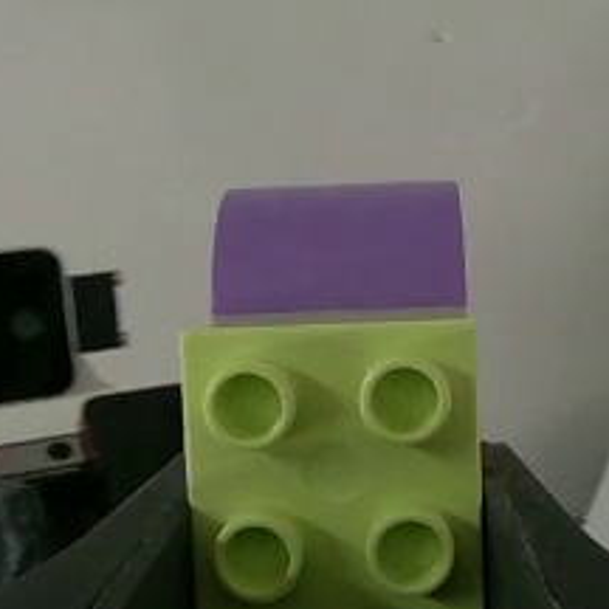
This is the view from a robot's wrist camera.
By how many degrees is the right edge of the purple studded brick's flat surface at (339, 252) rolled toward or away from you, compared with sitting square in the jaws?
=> 2° toward
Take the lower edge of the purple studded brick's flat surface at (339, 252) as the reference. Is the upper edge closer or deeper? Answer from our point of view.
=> deeper
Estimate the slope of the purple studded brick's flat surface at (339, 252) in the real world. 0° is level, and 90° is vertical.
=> 71°
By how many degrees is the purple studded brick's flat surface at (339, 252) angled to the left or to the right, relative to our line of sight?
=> 6° left
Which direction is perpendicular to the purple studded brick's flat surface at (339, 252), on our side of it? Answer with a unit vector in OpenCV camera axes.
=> (-0.12, -0.54, -0.83)
